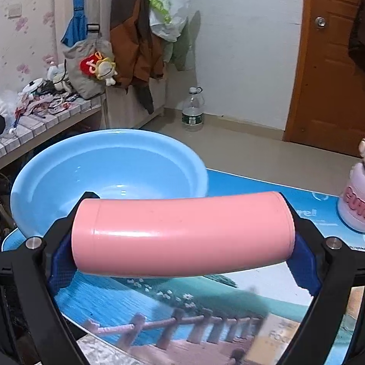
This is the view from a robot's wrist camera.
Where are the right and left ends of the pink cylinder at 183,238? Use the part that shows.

293,223 and 71,237

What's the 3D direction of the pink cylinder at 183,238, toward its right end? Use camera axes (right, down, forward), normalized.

x=1.00, y=-0.05, z=0.08

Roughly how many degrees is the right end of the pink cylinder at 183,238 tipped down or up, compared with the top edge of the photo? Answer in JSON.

{"direction": "up", "degrees": 4}

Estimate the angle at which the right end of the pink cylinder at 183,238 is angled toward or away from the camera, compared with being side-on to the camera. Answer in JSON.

{"direction": "away", "degrees": 5}

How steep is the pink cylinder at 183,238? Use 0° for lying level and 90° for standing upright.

1°.

